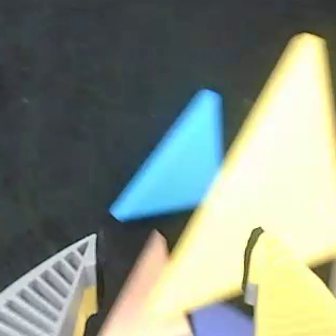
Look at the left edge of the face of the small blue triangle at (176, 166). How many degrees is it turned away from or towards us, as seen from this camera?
11° towards us

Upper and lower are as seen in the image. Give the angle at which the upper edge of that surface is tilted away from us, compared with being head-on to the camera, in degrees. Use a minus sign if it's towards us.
-4

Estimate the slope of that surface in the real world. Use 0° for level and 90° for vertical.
2°

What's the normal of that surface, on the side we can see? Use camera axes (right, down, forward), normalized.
(0.16, 0.07, -0.98)

